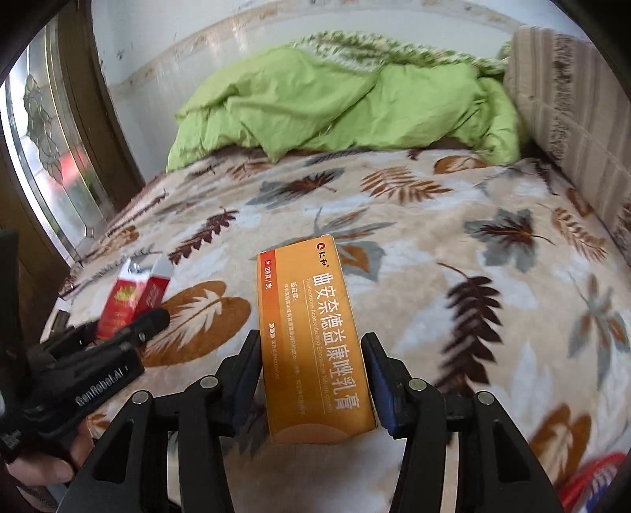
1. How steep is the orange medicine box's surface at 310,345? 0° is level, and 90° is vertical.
12 degrees
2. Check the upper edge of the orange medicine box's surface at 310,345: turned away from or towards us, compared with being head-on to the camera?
away
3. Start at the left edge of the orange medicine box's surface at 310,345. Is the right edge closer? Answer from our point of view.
yep
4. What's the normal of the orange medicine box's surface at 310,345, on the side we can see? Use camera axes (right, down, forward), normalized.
(-0.19, -0.58, -0.79)
